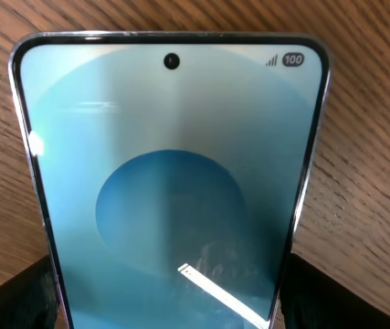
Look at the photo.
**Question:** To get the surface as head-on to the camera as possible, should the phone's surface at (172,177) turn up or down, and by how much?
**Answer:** turn it up by 26°

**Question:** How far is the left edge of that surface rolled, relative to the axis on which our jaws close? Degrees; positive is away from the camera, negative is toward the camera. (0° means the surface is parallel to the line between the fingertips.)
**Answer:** -1

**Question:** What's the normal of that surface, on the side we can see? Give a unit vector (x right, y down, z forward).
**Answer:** [0.09, 0.39, -0.92]

